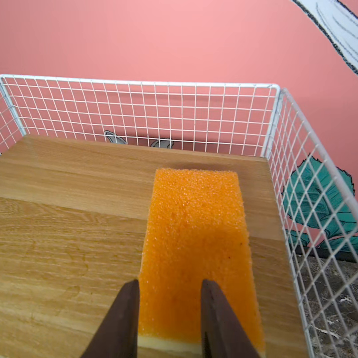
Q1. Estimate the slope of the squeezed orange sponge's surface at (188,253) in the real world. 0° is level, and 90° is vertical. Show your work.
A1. Normal (right, down, forward): (-0.05, -0.73, -0.69)
Up: (0.00, -0.73, -0.68)
Result: 3°

